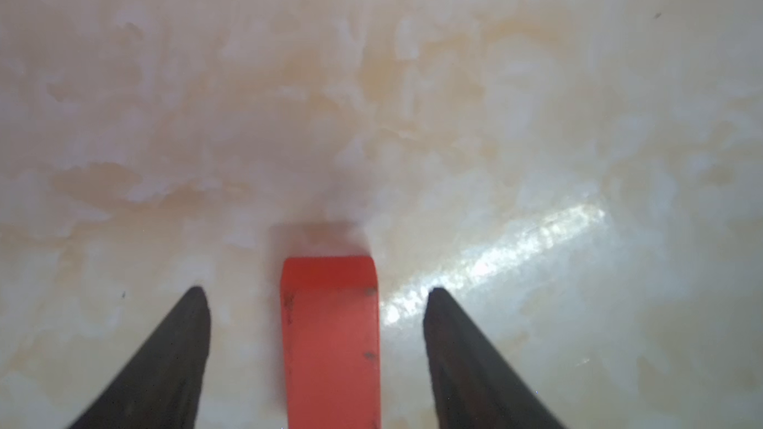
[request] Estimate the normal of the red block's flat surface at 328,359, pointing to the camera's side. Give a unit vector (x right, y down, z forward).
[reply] [0.15, 0.42, -0.90]
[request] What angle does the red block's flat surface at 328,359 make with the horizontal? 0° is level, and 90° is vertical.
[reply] 2 deg
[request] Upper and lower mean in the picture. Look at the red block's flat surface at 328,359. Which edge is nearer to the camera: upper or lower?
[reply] Upper
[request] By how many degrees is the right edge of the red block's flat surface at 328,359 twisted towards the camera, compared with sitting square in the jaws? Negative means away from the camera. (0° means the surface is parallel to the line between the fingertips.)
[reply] 1
